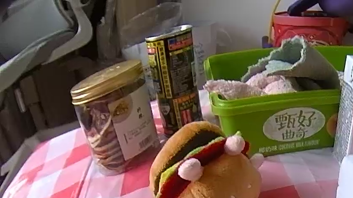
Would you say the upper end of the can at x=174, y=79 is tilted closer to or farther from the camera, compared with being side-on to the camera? Closer
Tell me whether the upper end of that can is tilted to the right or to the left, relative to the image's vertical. Left
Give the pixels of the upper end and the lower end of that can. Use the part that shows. x=168, y=28 and x=183, y=131
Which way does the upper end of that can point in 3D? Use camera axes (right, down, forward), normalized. [-0.21, -0.92, -0.32]
